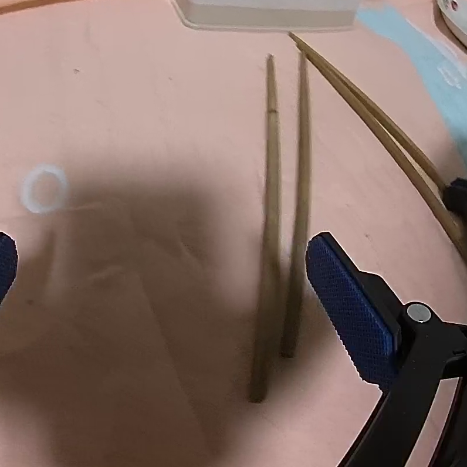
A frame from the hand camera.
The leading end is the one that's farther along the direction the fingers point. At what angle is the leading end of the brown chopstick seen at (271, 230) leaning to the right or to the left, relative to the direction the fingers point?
14 degrees to the right
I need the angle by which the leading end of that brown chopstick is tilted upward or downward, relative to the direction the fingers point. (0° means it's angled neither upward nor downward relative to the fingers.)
32 degrees upward
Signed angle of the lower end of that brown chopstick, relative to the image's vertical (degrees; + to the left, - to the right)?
2
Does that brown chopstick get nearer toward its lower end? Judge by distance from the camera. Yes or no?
yes
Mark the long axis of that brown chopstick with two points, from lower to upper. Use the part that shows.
(255, 402) and (269, 55)
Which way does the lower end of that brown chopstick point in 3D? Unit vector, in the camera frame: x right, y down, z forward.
[-0.08, 0.87, -0.48]
